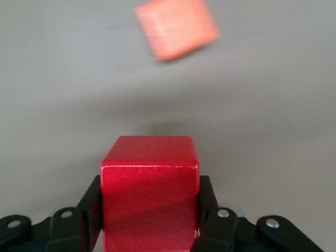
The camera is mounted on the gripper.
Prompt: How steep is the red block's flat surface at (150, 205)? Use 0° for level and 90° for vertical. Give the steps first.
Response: Normal (right, down, forward): x=0.02, y=0.21, z=-0.98
Up: x=0.10, y=0.21, z=-0.97
Result: 5 deg

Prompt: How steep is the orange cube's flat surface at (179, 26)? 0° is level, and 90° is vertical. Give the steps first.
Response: Normal (right, down, forward): x=0.03, y=0.25, z=-0.97
Up: x=0.10, y=0.21, z=-0.97
Result: 5 deg

